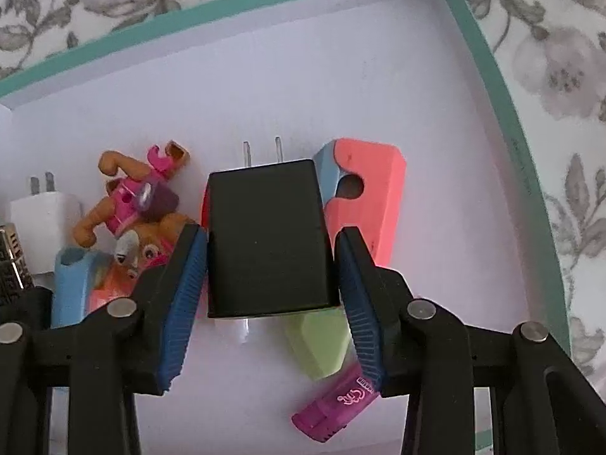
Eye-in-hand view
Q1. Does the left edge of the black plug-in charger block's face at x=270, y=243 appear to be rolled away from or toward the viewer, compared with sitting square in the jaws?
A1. Away.

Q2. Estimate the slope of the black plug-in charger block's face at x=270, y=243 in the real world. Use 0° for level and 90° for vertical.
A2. 8 degrees.

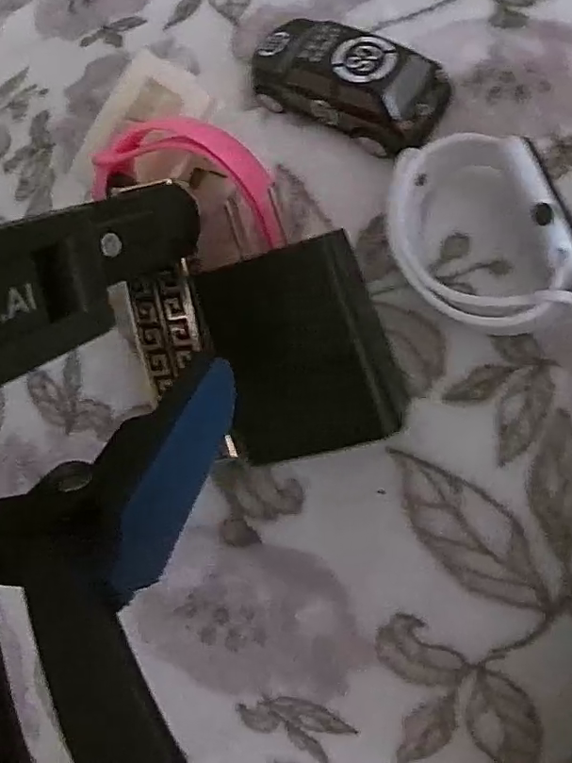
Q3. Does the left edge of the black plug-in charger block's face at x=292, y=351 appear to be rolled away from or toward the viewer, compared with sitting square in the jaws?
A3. Away.

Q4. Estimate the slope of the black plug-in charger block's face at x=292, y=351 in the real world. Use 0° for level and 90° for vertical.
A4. 17 degrees.

